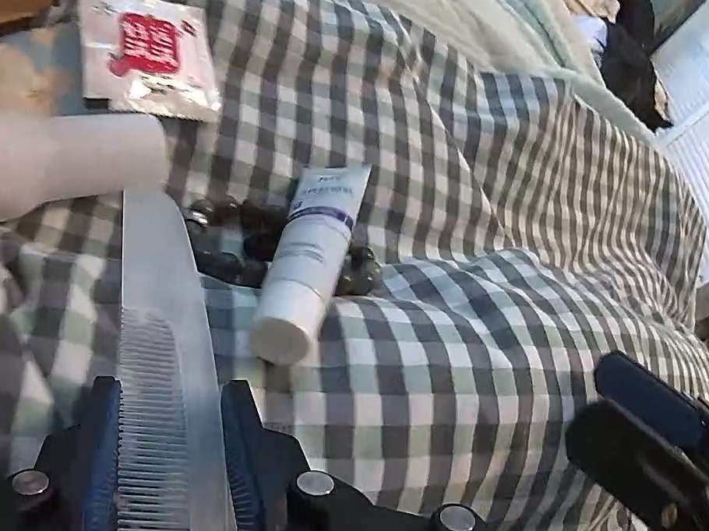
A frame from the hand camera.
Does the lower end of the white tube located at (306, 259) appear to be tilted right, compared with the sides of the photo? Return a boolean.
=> False
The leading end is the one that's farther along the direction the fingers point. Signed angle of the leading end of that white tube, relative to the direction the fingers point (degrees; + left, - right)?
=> -26
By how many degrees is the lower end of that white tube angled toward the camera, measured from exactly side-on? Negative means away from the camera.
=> 55
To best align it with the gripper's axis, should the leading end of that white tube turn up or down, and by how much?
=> Turn it down by 28°
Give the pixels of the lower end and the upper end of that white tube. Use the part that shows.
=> (273, 363) and (334, 155)
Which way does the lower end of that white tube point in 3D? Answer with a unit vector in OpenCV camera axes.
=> [-0.10, 0.61, -0.78]
